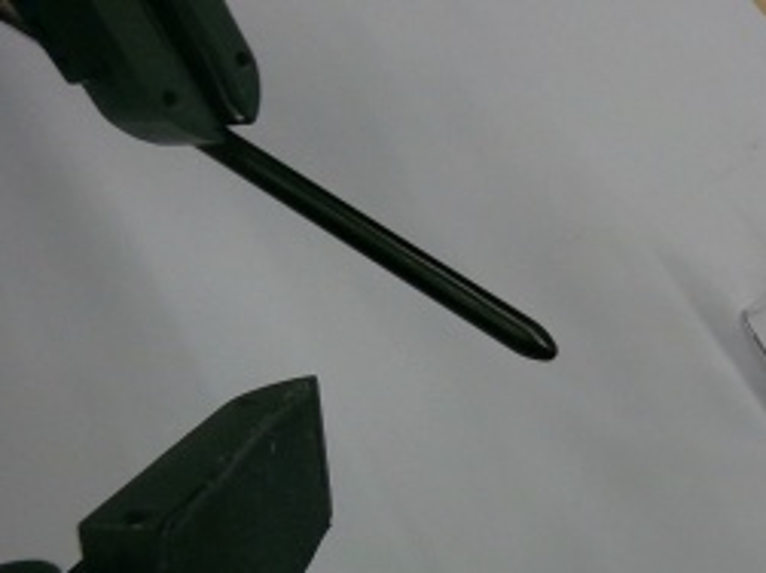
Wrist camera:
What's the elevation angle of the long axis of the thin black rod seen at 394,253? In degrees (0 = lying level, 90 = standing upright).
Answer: 9 degrees
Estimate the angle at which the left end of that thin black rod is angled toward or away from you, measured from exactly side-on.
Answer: away from me by 26 degrees
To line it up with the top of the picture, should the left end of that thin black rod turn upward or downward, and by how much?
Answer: turn it downward by 33 degrees
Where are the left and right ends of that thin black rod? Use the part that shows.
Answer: 208,134 and 554,356
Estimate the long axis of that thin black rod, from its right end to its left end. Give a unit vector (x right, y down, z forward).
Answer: (-0.77, -0.50, 0.40)
